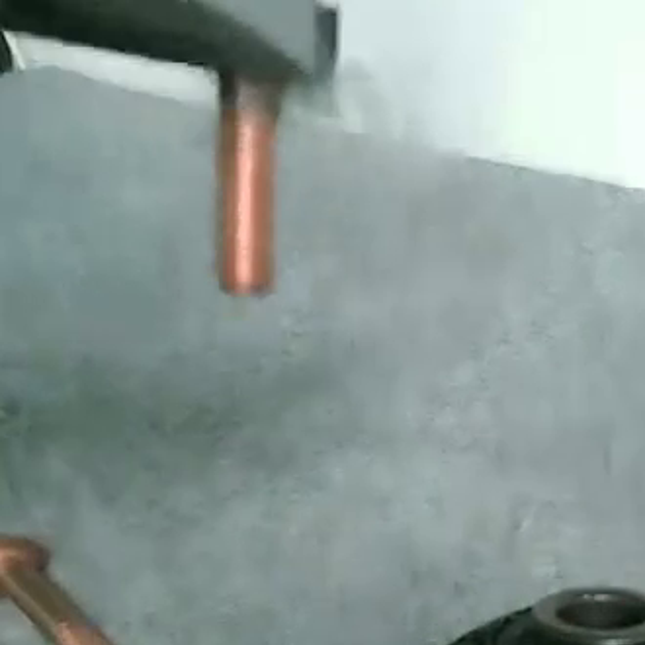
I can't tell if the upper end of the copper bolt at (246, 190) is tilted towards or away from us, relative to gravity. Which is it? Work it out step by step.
Ends: upper (249, 80); lower (243, 295)
Axis, lower to upper (right, down, forward): x=0.06, y=-1.00, z=0.07
Up: x=-0.21, y=-0.84, z=-0.50
Result: Away
